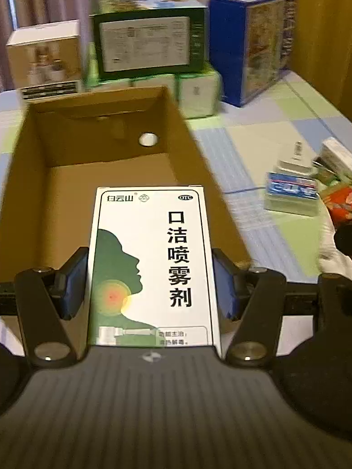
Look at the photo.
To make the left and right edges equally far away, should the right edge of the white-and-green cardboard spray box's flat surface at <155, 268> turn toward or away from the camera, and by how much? 0 degrees
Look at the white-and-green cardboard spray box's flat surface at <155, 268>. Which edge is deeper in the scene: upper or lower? upper
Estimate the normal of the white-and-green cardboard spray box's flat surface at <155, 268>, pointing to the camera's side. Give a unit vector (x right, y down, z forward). [0.05, -0.54, -0.84]
